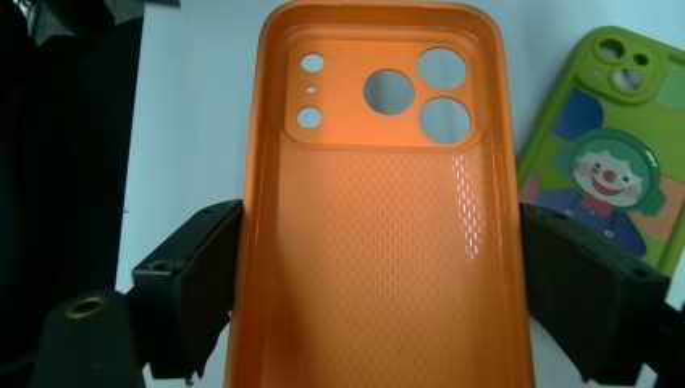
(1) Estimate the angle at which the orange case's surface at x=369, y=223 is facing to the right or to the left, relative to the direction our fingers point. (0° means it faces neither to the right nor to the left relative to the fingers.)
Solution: 1 deg left
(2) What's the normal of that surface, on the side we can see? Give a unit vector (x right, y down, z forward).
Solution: x=-0.01, y=-0.22, z=-0.98
